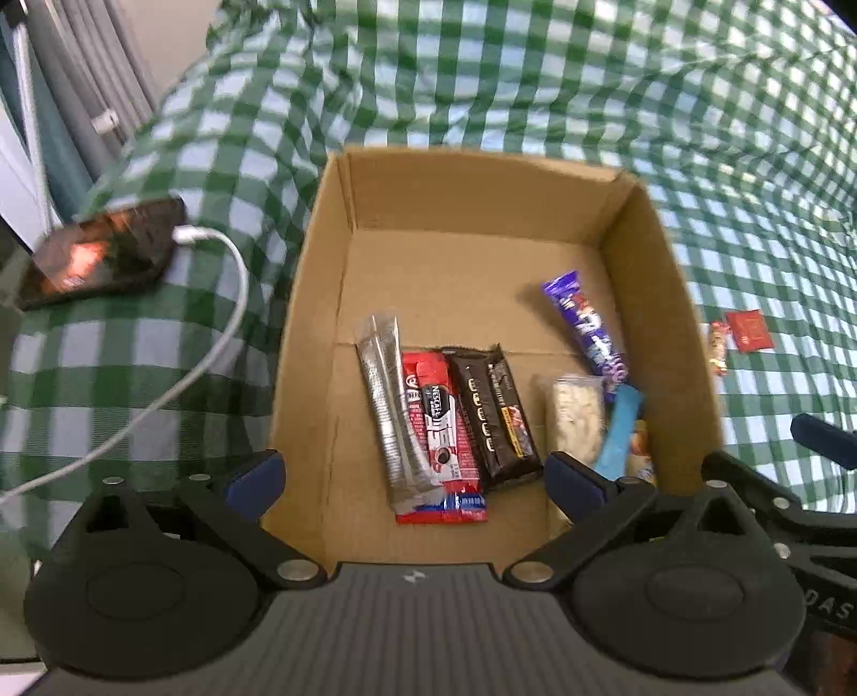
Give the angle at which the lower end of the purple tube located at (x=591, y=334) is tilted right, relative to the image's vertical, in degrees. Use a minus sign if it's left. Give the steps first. Ends: lower (x=624, y=393); upper (x=556, y=276)
Result: 30
